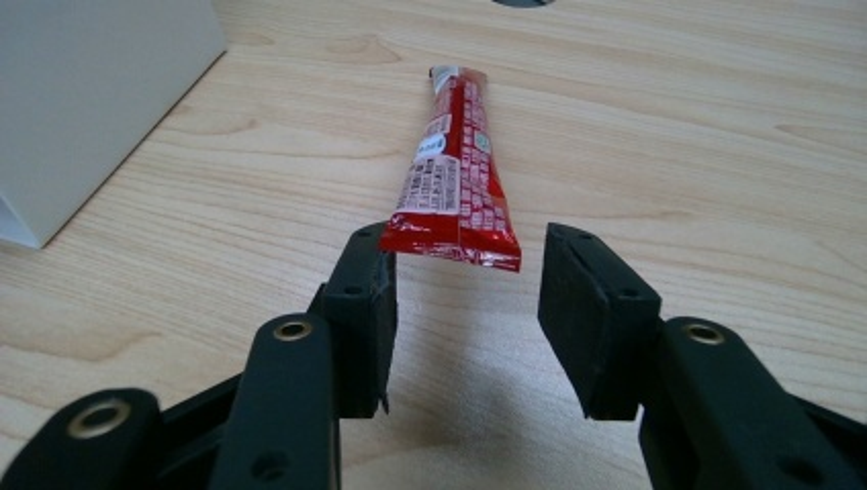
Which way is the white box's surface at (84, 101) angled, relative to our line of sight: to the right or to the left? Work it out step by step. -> Normal (right, down, forward): [0.96, 0.23, -0.14]
Result: To the right
